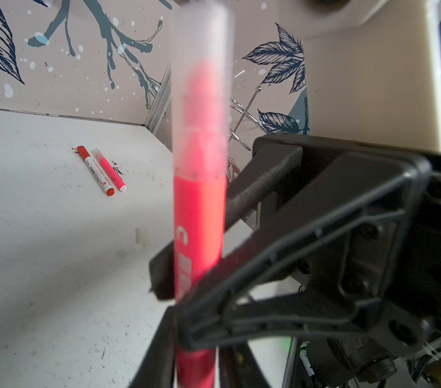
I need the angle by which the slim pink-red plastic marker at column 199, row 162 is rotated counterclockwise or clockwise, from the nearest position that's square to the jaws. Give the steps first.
Ends: upper column 206, row 1; lower column 193, row 302
Axis, lower to upper (right, down, forward): x=0.07, y=-0.97, z=-0.25
Fingers: x=-0.11, y=-0.47, z=0.88
Result: clockwise by 3°

